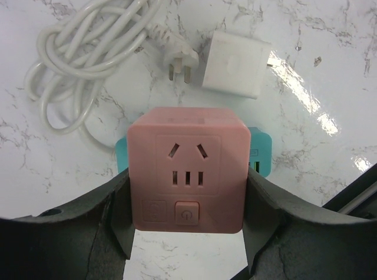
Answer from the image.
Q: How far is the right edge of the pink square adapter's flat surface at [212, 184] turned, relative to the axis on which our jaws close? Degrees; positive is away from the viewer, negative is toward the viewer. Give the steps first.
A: Normal (right, down, forward): [-0.03, 0.22, -0.98]
Line between the fingertips: [1.00, -0.01, -0.02]
Result: -1
